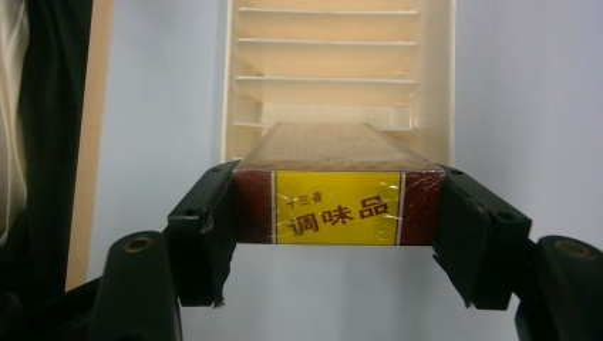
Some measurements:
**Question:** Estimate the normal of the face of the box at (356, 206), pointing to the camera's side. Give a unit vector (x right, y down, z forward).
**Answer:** (0.01, 0.29, -0.96)

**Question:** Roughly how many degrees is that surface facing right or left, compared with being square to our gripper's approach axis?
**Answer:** 0°

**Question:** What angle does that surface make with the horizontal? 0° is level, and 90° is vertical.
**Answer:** 18°

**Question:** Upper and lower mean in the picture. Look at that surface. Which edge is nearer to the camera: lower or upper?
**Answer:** Upper

